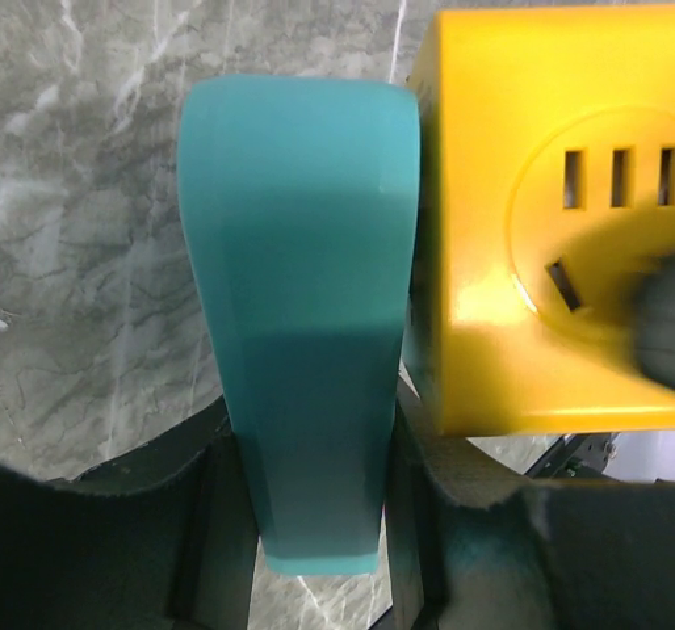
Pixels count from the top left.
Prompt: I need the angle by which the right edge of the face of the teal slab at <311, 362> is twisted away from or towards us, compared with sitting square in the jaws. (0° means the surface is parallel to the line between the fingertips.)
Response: 3 deg away

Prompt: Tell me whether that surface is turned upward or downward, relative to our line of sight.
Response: Down

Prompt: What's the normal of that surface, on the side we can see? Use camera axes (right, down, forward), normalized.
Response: x=0.03, y=0.64, z=-0.77

